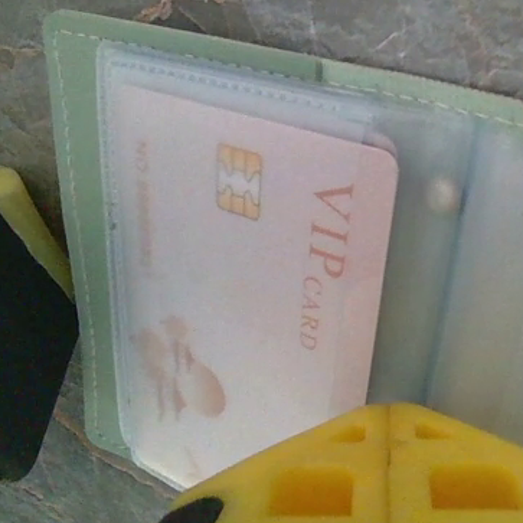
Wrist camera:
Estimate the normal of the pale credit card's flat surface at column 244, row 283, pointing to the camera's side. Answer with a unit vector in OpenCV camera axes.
(-0.62, 0.31, -0.73)
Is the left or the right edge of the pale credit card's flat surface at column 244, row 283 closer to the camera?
right
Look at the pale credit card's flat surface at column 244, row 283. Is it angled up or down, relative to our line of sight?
down
